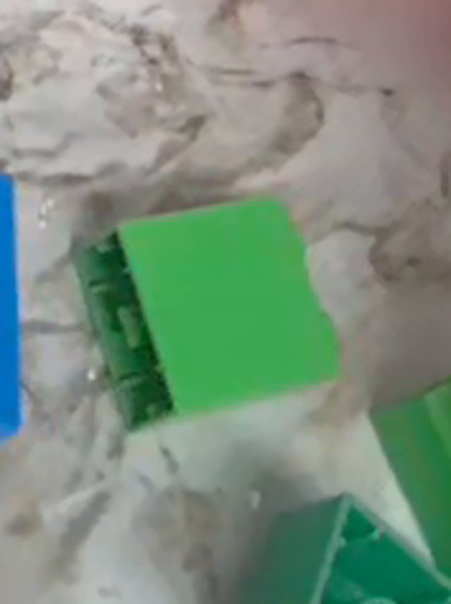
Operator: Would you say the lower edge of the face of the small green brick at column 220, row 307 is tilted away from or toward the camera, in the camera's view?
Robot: toward the camera
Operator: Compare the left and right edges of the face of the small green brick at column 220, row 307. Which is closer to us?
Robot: the left edge
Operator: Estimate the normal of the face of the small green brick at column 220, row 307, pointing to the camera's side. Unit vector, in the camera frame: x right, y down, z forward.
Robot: x=0.59, y=-0.28, z=-0.76
